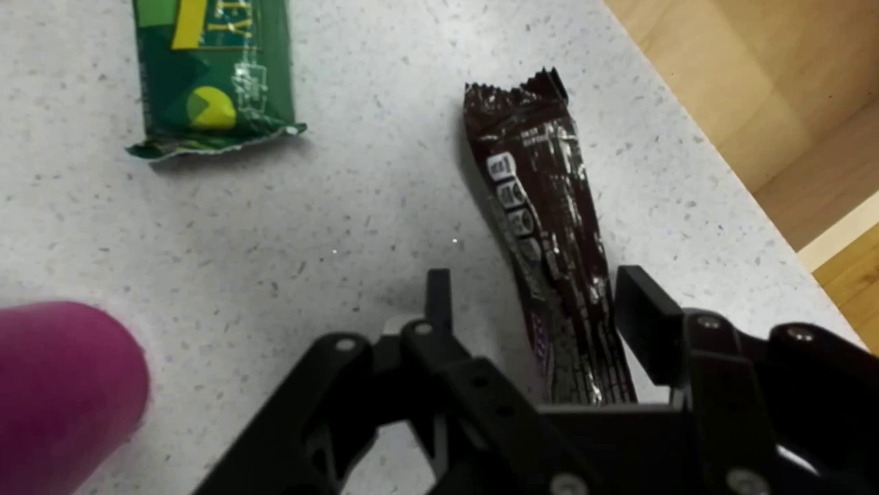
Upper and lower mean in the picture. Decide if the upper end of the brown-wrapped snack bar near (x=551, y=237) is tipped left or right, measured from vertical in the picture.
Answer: Left.
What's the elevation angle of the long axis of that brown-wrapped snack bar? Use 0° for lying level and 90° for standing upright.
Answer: 1°.
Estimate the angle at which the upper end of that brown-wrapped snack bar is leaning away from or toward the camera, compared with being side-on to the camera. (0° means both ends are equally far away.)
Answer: 10° toward.
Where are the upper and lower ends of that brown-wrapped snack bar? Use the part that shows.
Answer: (x=509, y=71) and (x=594, y=408)
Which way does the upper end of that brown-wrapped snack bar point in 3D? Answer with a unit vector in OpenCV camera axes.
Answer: [-0.27, -0.96, -0.12]
